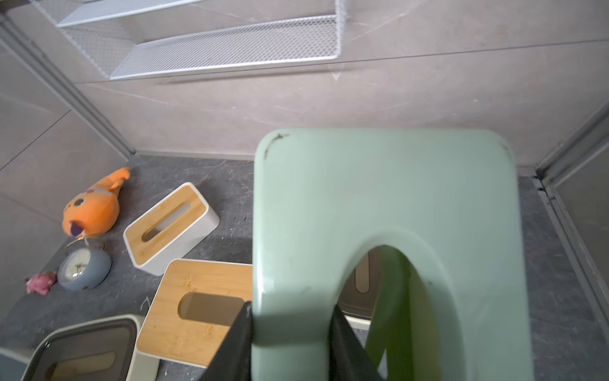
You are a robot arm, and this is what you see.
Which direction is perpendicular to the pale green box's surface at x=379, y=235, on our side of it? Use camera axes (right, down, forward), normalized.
[0.06, -0.10, -0.99]
